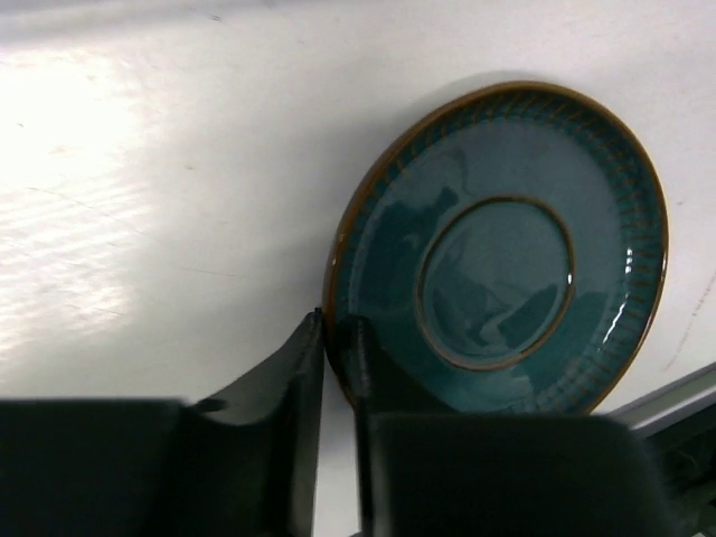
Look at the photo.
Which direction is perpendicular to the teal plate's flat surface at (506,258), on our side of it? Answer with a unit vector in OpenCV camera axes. x=0.30, y=0.25, z=-0.92
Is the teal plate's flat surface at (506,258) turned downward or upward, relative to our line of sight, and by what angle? Downward by 16 deg
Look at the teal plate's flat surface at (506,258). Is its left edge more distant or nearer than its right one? Nearer
